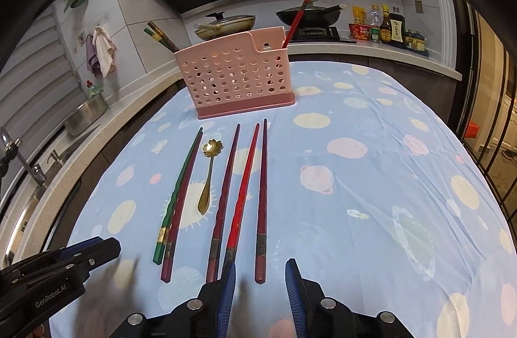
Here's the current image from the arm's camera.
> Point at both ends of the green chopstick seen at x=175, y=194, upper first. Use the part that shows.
x=202, y=127 and x=155, y=264
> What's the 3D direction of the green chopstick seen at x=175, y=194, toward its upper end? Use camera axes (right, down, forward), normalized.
(0.00, -0.65, 0.76)
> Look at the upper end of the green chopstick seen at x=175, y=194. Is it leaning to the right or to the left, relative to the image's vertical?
Right.
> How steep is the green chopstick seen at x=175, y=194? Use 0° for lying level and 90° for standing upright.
0°.
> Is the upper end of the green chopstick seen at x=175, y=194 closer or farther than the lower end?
Farther.
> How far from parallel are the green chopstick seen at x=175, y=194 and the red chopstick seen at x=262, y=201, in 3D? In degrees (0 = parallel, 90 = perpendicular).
2°.
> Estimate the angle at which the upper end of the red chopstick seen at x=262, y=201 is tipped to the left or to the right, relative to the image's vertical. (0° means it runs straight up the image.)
2° right.
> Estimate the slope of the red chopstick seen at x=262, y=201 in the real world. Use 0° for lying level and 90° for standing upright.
0°.
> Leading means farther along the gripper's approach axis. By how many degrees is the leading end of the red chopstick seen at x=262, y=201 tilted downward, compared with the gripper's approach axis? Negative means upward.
-40
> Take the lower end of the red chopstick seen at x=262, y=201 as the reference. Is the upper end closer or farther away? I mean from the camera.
Farther away.
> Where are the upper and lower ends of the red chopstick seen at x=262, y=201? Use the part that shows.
x=265, y=119 and x=259, y=283
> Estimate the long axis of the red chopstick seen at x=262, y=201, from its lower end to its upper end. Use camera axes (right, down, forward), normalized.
(0.04, -0.66, 0.75)
